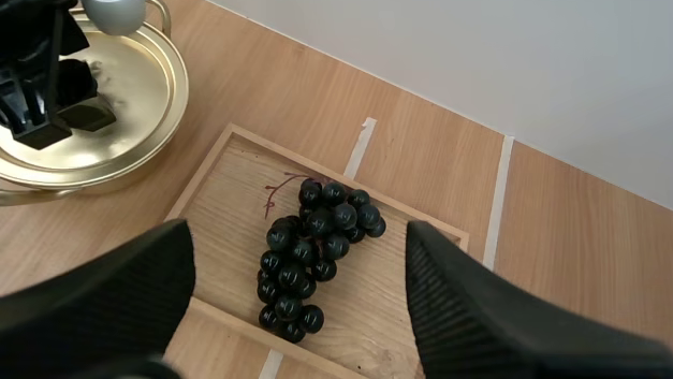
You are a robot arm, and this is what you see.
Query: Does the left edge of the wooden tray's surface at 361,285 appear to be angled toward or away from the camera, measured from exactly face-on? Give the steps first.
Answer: Normal (right, down, forward): (0.20, -0.35, -0.91)
Result: toward
